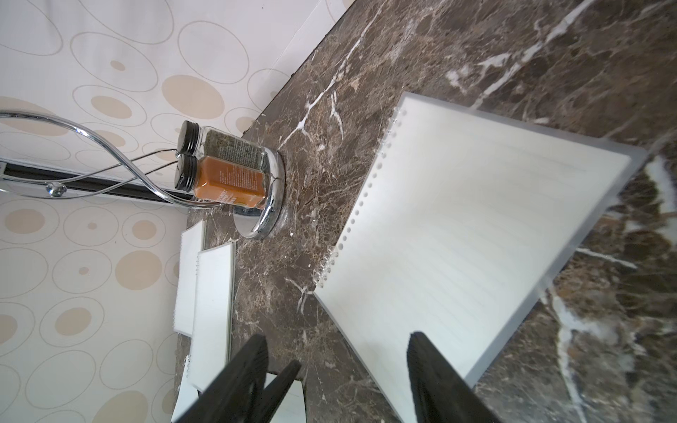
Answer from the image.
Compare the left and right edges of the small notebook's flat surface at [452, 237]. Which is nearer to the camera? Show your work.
Normal (right, down, forward): (-0.70, -0.14, -0.70)
Result: the right edge
